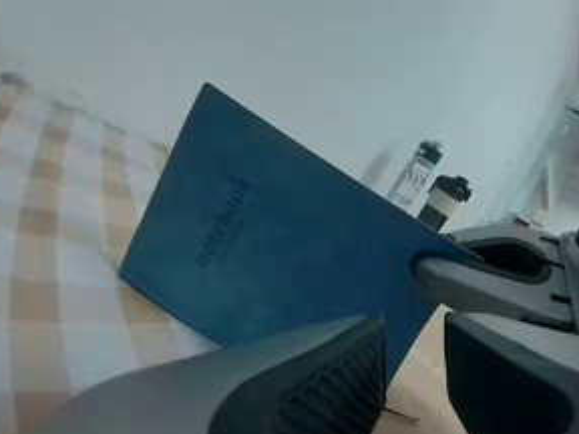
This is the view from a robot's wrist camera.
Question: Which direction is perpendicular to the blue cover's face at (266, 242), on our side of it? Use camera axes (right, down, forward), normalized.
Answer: [-0.22, 0.31, -0.92]

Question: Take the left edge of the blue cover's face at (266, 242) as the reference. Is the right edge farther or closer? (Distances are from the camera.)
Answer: closer

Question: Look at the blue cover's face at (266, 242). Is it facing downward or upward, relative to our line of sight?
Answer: down

